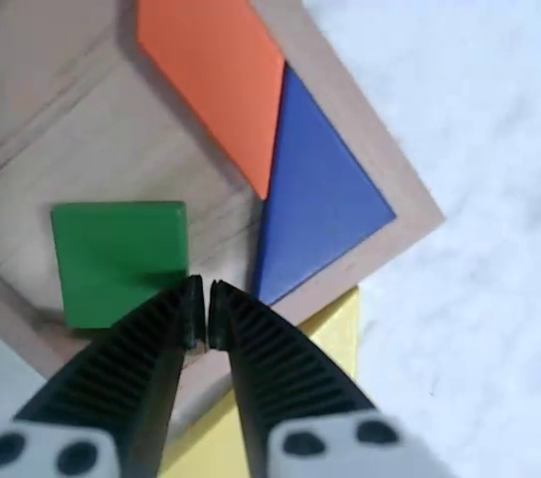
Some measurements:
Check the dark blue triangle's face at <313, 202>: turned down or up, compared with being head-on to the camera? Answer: down
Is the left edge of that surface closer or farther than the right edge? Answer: closer
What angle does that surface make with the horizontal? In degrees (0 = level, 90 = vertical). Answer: 3 degrees
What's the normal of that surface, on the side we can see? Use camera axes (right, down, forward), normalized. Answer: (0.11, 0.30, -0.95)
